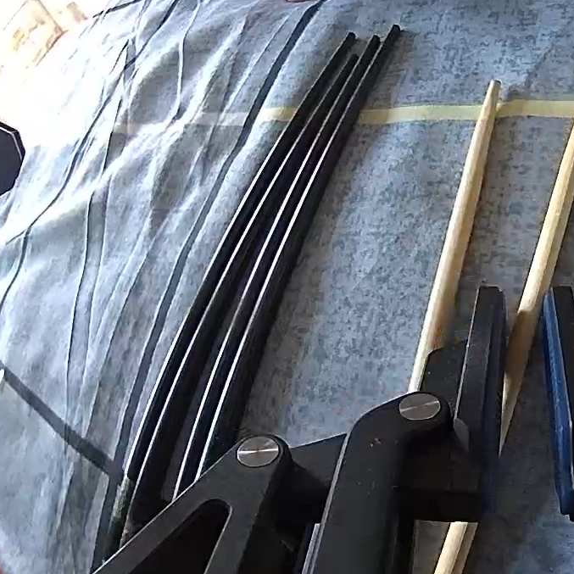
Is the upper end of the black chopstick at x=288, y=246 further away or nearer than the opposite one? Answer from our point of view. further away
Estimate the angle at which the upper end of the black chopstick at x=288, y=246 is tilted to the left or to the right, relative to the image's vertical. 22° to the right
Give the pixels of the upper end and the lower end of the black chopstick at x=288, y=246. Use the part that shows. x=395, y=24 and x=210, y=476
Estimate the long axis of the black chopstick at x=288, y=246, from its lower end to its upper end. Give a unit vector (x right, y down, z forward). (0.37, -0.91, 0.20)
